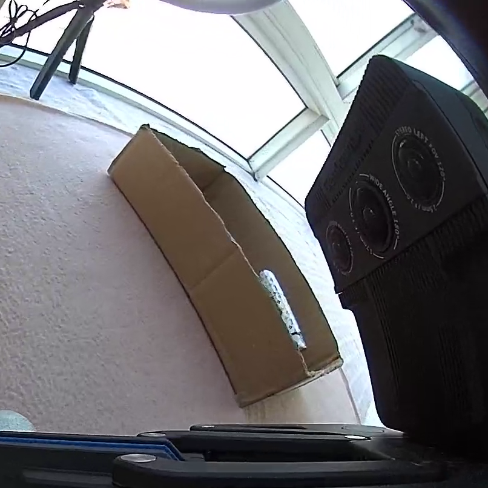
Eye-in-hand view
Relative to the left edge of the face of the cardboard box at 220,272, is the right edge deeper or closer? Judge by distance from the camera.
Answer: closer
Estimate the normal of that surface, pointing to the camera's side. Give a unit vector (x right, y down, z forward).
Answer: x=-0.43, y=-0.07, z=-0.90
